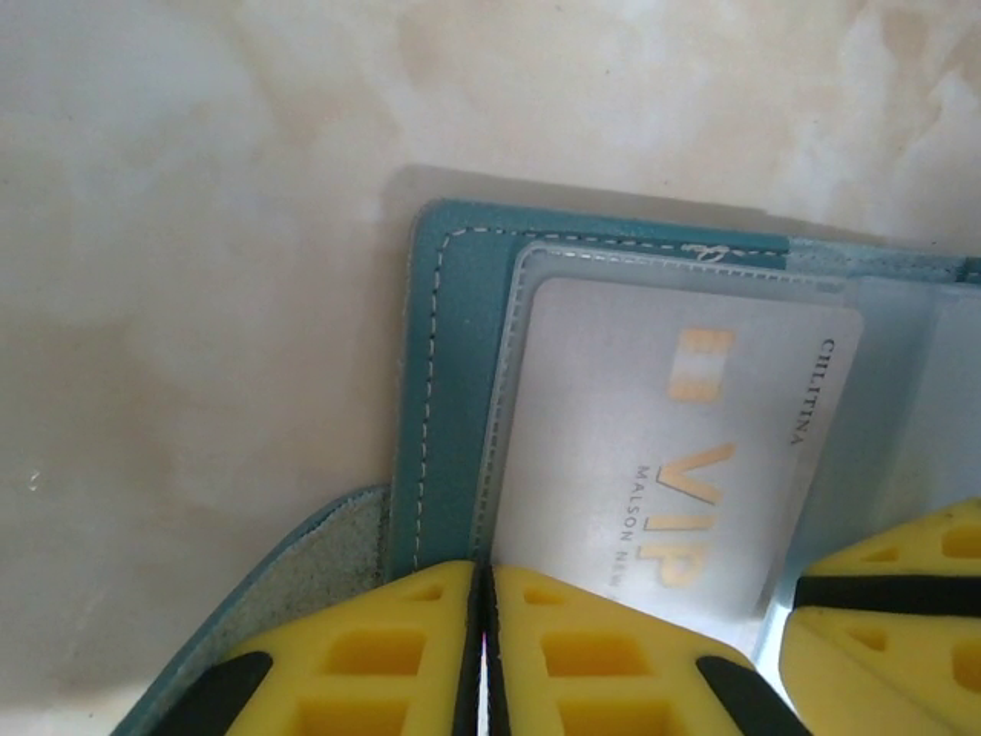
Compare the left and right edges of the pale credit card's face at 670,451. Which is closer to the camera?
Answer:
left
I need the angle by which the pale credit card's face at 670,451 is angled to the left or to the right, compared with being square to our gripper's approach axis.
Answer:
17° right
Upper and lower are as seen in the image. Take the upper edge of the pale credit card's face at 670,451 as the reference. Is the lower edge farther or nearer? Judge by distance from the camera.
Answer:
farther
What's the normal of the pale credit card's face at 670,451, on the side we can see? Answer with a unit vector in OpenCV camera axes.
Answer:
[0.30, 0.26, -0.92]
